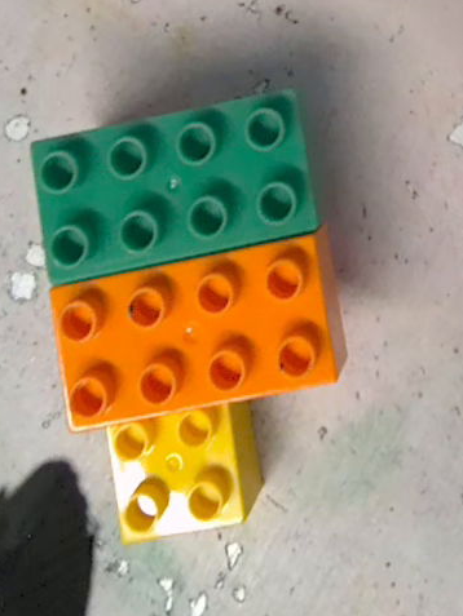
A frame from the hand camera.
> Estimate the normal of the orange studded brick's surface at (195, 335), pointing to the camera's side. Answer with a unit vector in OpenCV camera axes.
x=-0.24, y=0.18, z=-0.96
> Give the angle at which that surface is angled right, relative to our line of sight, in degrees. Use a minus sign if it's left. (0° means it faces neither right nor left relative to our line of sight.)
-16
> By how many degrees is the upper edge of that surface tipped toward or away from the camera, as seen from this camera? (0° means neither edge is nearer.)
toward by 12 degrees
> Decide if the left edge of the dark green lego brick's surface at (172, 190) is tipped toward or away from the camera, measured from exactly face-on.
away
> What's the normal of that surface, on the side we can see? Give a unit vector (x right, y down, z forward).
x=-0.21, y=0.21, z=-0.96
